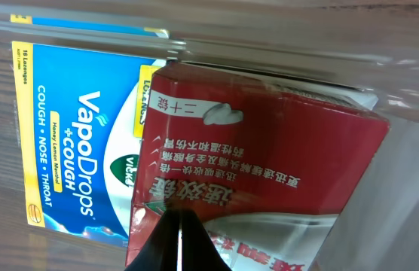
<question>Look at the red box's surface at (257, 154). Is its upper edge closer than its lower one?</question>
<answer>yes</answer>
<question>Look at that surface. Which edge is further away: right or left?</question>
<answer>right</answer>
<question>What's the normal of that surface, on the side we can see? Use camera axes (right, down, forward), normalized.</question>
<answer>(0.07, 0.31, -0.95)</answer>
